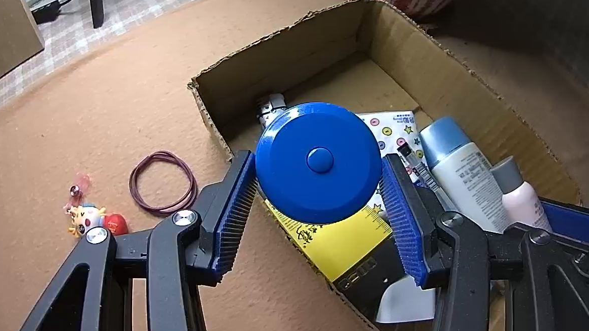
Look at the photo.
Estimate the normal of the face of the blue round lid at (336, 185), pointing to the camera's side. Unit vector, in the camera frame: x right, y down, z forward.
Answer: x=0.01, y=-0.13, z=-0.99
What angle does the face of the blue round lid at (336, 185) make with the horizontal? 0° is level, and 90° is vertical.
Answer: 15 degrees
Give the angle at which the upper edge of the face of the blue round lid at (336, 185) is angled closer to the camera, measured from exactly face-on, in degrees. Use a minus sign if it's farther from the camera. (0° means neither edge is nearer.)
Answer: -4
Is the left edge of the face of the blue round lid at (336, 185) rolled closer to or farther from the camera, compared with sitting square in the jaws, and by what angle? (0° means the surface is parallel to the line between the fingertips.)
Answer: closer by 4 degrees
